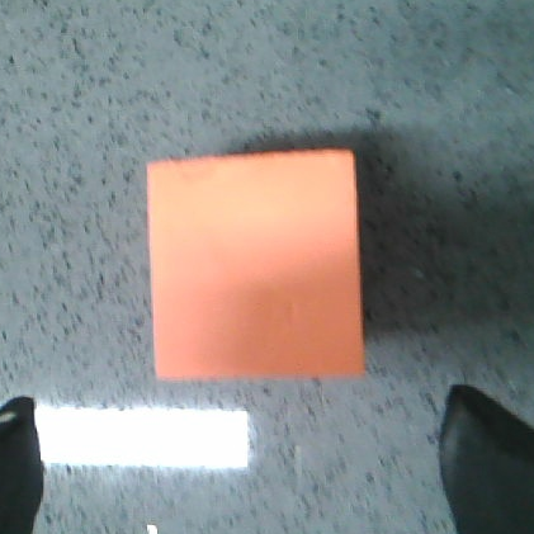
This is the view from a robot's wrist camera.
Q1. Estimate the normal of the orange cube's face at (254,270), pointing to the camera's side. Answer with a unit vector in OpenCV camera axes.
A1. [-0.06, -0.02, -1.00]

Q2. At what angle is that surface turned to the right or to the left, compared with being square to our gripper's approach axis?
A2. 5° left

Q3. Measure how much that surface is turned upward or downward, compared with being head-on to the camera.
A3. 1° up

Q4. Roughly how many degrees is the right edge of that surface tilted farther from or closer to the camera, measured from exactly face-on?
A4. 5° closer

